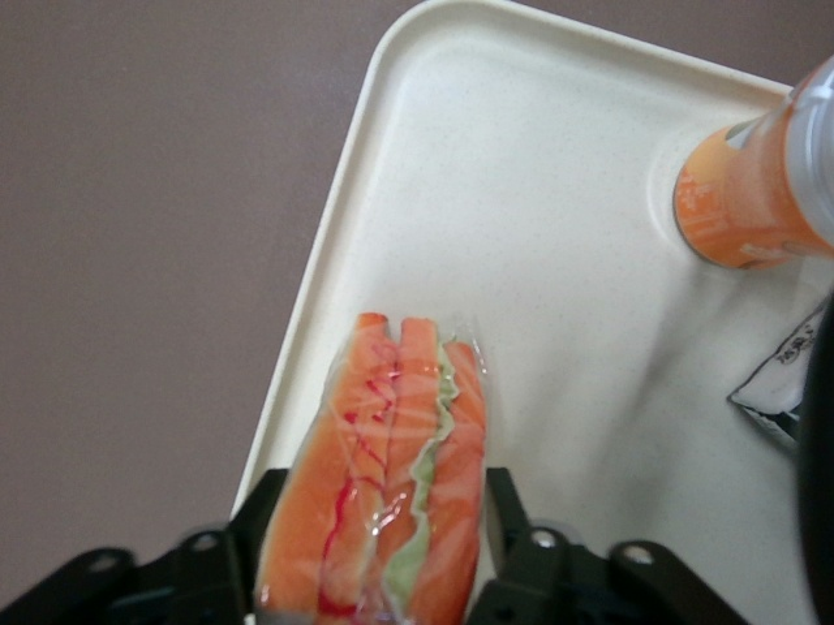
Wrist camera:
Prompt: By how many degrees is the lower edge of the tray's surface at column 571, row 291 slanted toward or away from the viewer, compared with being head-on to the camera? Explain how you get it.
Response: Normal (right, down, forward): x=-0.08, y=0.06, z=-0.99
Result: Away from the viewer by 1°.

